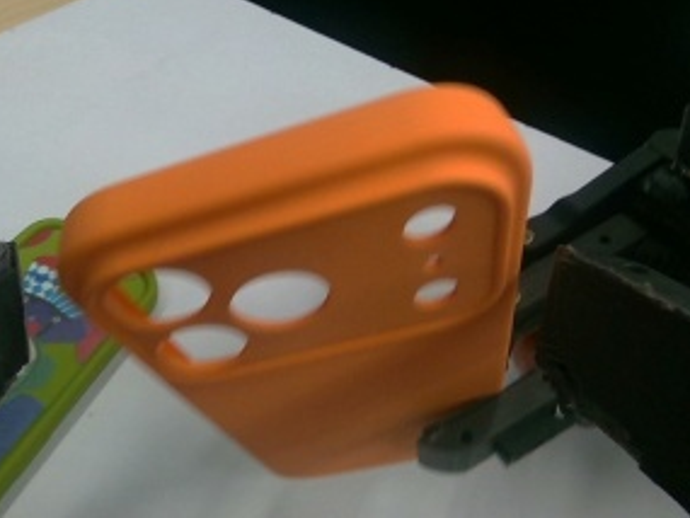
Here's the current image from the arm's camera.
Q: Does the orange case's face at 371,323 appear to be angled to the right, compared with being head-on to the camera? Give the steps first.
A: Normal (right, down, forward): (0.24, 0.80, -0.55)
Result: Yep
